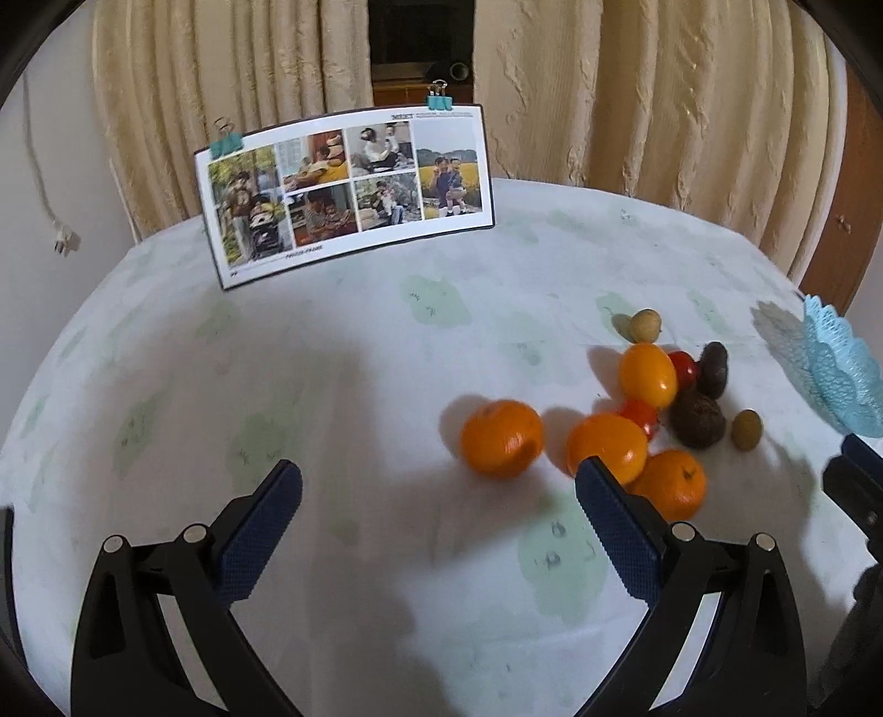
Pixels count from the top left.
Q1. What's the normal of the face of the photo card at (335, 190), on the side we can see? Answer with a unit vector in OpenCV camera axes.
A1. (0.38, 0.42, -0.82)

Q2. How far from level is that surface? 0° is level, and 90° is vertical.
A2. 72°

